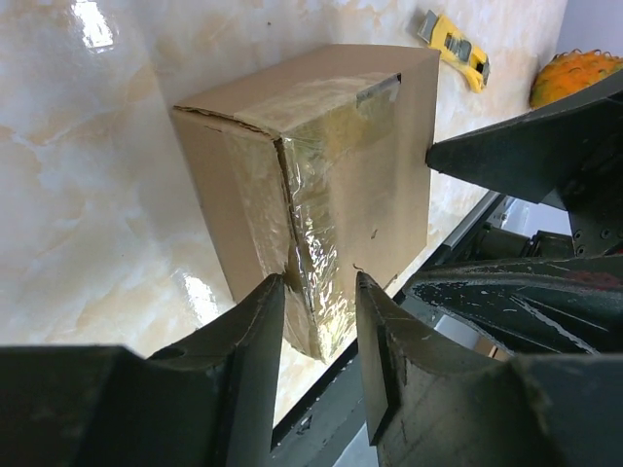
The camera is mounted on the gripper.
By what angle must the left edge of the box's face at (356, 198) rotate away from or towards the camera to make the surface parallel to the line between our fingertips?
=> turn it 51° away from the camera
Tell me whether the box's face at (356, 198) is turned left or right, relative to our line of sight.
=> right
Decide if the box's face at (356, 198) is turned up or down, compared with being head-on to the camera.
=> down
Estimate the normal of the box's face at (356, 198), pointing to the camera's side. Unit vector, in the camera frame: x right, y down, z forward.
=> [0.76, 0.30, -0.57]
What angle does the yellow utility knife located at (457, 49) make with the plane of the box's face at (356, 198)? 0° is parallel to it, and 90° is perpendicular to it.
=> 1°
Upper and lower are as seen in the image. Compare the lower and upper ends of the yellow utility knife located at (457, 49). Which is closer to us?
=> the upper end
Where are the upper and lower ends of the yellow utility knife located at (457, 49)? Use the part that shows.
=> (424, 15) and (490, 82)
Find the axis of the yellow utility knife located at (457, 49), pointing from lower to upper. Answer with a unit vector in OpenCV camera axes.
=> [-0.63, 0.06, -0.78]
